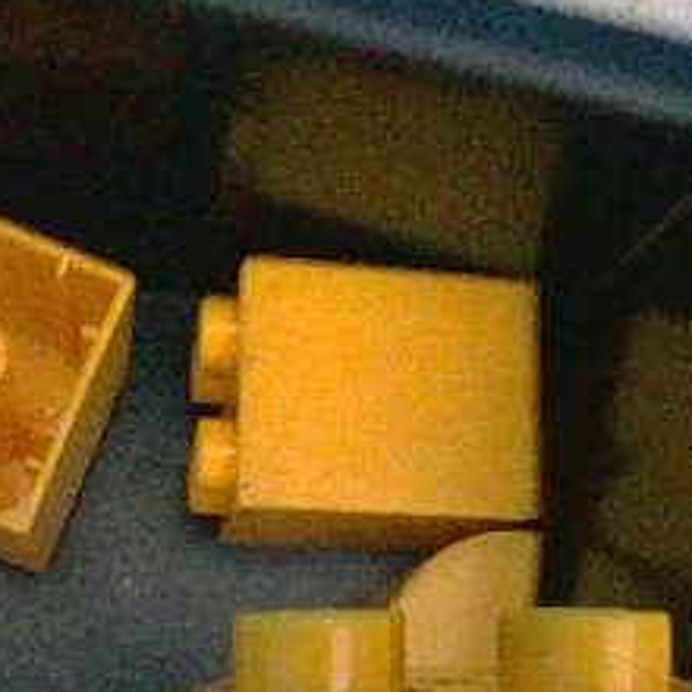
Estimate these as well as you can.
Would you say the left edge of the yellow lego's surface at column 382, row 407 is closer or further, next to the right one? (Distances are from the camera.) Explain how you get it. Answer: Normal (right, down, forward): x=0.15, y=-0.27, z=-0.95
Result: Closer.
